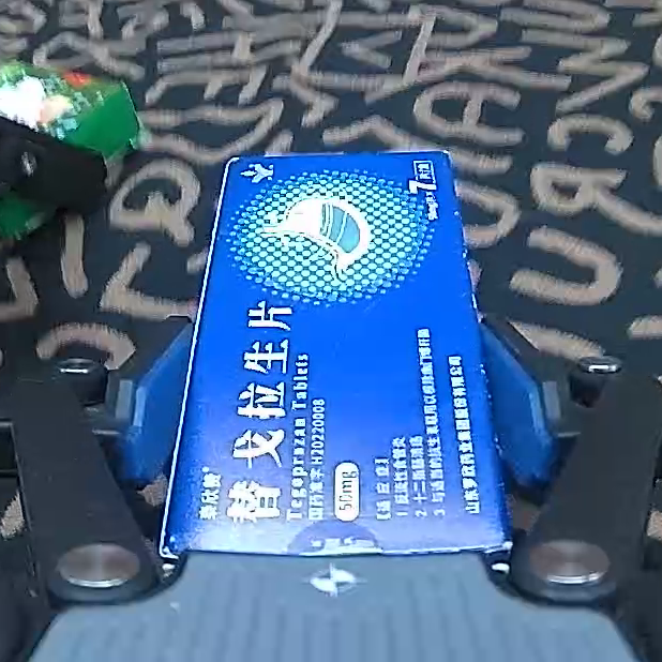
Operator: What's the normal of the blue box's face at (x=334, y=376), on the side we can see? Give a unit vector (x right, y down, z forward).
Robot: [-0.05, -0.67, -0.74]
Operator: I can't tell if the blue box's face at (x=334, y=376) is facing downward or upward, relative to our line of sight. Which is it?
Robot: up
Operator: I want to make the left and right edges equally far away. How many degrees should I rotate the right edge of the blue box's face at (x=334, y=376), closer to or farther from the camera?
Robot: turn it 4° farther from the camera
